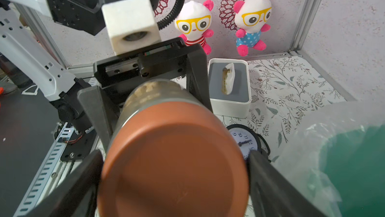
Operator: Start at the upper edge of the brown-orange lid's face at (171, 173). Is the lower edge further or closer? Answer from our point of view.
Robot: further
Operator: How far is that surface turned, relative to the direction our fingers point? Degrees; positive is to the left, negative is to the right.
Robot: -7
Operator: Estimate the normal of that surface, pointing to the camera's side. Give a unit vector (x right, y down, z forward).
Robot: x=0.21, y=0.36, z=-0.91
